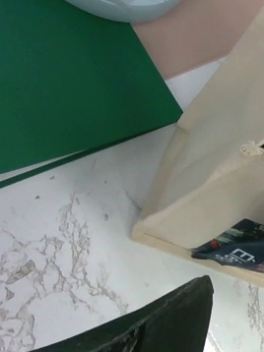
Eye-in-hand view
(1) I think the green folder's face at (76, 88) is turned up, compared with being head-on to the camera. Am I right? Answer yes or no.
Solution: yes
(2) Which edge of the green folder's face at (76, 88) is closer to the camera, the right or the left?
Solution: left
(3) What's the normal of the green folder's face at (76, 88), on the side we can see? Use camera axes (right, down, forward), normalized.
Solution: x=0.34, y=-0.32, z=-0.88
